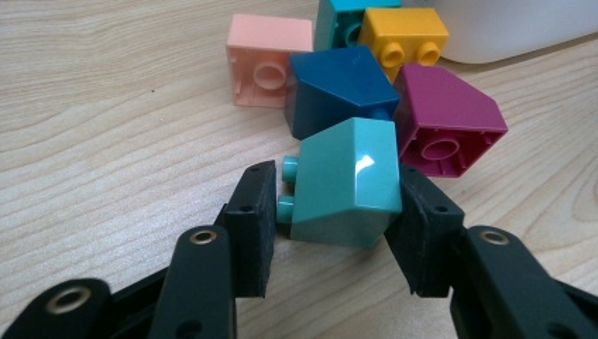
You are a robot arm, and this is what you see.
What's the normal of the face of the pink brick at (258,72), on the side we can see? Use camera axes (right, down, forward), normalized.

[-0.04, 0.87, -0.50]

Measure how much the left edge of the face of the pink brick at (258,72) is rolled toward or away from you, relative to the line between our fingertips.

Away by 2 degrees.

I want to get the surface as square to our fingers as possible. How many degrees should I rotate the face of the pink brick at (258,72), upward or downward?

Turn it up by 43 degrees.

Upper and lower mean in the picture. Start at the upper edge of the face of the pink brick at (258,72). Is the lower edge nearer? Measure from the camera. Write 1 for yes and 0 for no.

0

